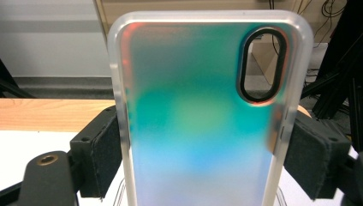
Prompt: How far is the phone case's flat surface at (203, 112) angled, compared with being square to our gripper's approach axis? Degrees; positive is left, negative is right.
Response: 1

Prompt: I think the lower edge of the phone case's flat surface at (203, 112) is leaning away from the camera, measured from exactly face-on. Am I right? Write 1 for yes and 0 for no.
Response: 1

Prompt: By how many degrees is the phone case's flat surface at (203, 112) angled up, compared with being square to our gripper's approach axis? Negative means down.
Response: -5

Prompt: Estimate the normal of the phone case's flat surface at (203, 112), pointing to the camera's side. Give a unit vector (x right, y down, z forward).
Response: x=-0.01, y=0.38, z=-0.92

